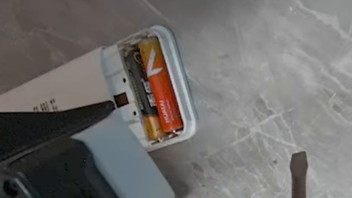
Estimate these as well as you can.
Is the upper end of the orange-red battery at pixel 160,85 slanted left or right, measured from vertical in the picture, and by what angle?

17° left

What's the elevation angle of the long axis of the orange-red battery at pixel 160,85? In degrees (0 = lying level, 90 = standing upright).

7°

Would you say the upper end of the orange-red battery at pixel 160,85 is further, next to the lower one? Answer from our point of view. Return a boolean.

true

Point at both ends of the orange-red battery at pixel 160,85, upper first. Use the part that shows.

146,37 and 174,131

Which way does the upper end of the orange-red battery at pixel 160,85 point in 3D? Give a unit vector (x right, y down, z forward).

x=-0.27, y=-0.93, z=0.25

